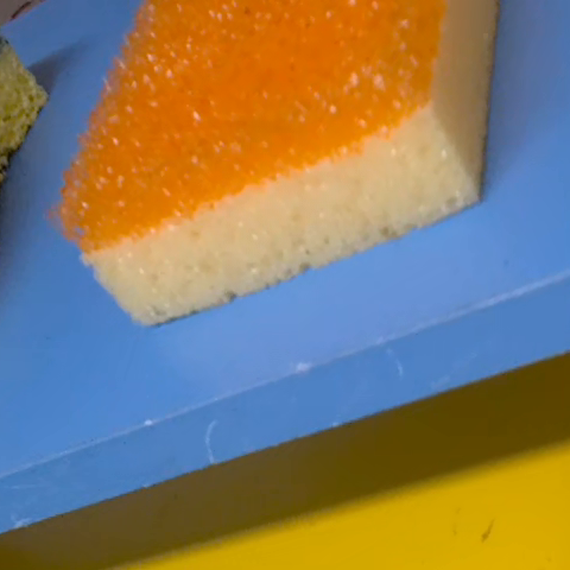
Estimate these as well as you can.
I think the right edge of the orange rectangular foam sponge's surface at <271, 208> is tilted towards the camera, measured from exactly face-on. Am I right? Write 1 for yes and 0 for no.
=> 1
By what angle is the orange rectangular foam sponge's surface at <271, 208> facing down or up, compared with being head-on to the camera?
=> 35 degrees down
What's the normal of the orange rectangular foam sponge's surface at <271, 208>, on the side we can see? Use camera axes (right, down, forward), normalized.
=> [-0.26, 0.60, -0.76]
